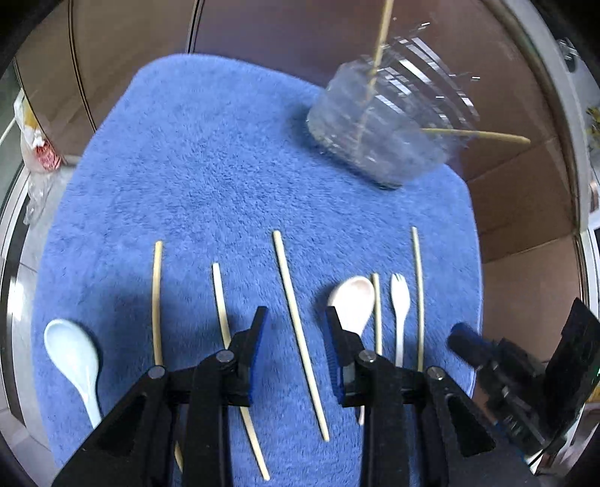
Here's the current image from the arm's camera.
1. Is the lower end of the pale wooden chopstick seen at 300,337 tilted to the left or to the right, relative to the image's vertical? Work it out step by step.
Ends: lower 327,441; upper 275,230
Result: right
